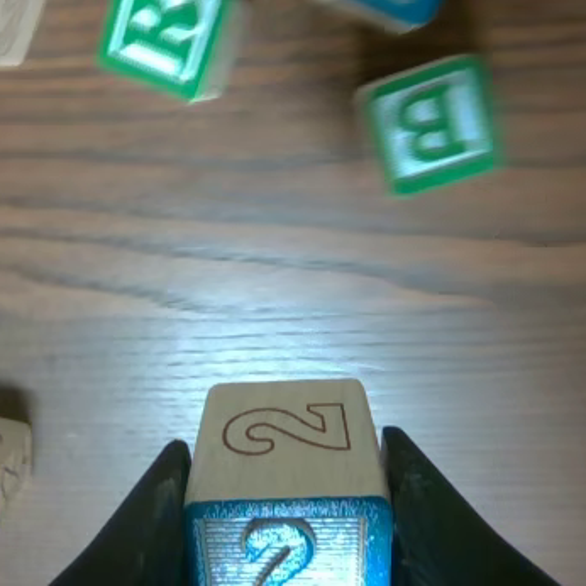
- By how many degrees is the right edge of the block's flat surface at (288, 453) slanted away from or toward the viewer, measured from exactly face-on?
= 2° toward the viewer
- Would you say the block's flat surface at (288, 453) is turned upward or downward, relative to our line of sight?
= upward
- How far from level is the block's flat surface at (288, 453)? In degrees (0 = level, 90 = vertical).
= 88°
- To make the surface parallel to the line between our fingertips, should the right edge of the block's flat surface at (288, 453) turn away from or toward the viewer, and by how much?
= turn it 3° away from the viewer
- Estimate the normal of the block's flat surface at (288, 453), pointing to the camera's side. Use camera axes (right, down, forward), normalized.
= x=-0.03, y=-0.92, z=-0.40
